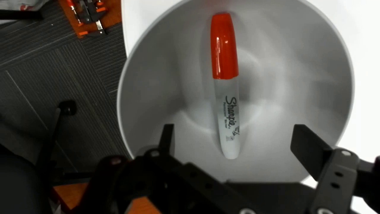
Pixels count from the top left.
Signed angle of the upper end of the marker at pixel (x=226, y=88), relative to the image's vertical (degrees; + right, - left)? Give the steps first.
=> Ends: upper (x=222, y=13); lower (x=231, y=158)
Result: -3
